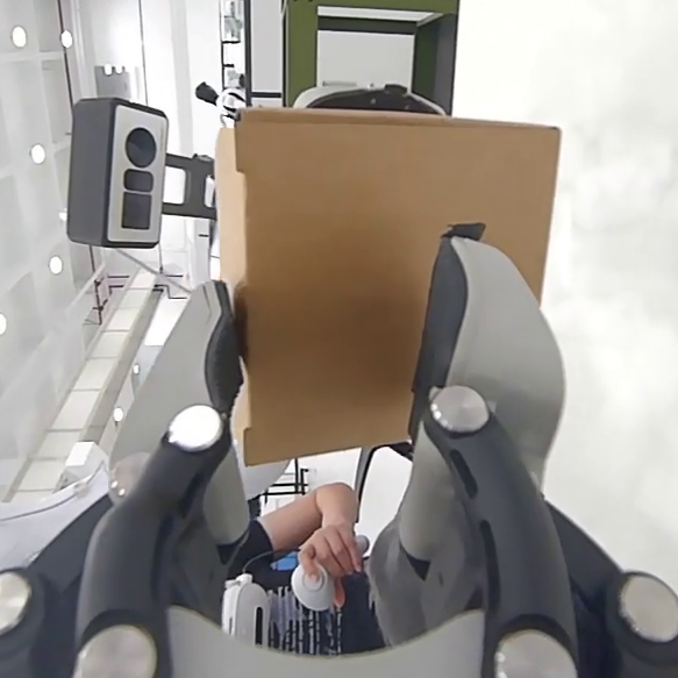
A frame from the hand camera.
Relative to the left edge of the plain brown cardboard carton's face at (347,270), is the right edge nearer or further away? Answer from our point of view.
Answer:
further away
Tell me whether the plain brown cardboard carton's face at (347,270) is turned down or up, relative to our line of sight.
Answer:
down
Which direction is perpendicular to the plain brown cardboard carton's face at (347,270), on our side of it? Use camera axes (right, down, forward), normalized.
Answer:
(0.26, 0.36, -0.89)
